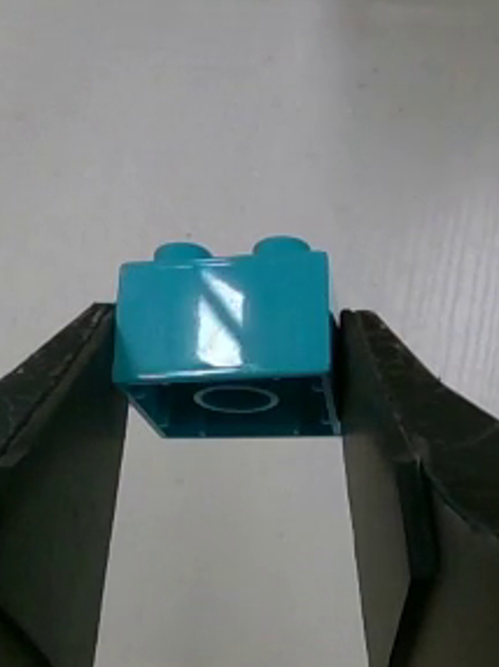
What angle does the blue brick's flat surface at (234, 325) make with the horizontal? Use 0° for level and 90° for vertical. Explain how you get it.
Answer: Normal (right, down, forward): x=-0.19, y=-0.21, z=-0.96
Up: x=-0.37, y=-0.18, z=-0.91
Result: 11°
